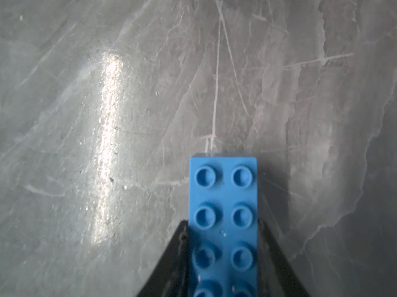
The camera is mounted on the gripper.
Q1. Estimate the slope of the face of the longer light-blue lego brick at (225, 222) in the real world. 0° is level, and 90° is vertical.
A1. 3°

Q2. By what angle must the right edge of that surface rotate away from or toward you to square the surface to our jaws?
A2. Turn it 2° away from me

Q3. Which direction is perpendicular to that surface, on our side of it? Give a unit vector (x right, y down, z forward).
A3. [-0.14, 0.04, -0.99]

